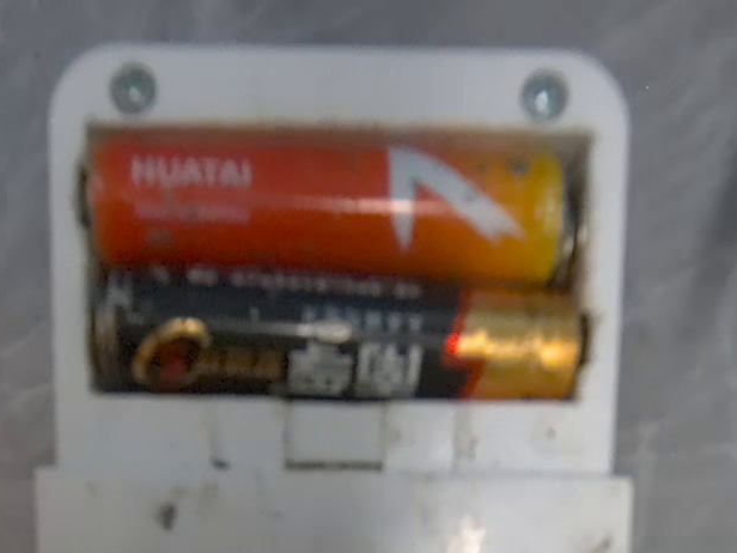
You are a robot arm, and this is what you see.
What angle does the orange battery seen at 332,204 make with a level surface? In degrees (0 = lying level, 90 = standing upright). 26 degrees.
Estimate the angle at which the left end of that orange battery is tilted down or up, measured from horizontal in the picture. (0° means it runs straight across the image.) Up by 4 degrees.
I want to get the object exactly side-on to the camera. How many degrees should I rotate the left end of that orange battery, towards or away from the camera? Turn it away from the camera by 1 degree.
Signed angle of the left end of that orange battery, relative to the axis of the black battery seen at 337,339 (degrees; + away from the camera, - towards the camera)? -1
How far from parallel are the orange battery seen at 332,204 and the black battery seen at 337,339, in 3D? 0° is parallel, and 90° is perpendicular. 2 degrees.
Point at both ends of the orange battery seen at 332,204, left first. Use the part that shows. 83,186 and 577,223
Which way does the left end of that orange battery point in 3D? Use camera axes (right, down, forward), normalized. [-1.00, -0.07, -0.06]
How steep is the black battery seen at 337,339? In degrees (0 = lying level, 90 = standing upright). 25 degrees.
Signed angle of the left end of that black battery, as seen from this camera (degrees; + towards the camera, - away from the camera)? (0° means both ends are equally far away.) 1
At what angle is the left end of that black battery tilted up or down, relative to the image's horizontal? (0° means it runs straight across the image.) Up by 2 degrees.
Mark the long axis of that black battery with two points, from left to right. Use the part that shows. 90,332 and 584,347
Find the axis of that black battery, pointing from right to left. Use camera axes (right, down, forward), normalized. [-1.00, -0.04, -0.04]
